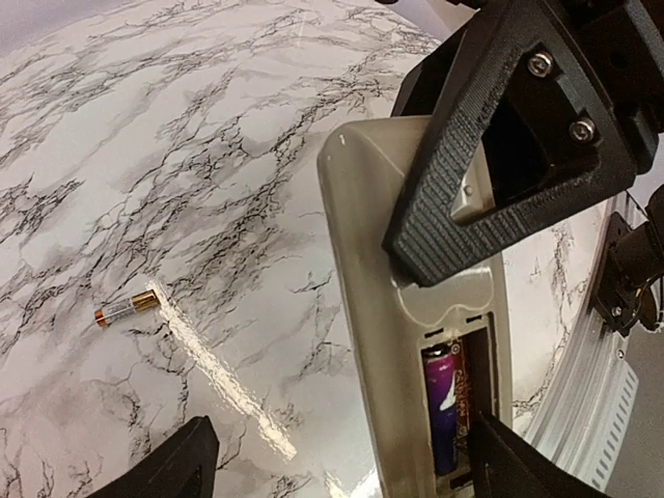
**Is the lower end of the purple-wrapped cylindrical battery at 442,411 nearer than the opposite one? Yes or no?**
no

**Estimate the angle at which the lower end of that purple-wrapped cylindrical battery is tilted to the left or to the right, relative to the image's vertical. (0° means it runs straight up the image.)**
4° right

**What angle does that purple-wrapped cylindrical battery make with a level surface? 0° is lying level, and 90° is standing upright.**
30°

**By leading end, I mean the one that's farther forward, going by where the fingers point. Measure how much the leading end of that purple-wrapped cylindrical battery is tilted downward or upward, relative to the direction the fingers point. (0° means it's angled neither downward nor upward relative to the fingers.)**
72° up

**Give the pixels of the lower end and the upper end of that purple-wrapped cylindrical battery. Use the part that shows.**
446,475 and 437,347

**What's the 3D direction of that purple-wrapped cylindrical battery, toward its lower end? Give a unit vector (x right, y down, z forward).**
(0.17, 0.98, 0.08)

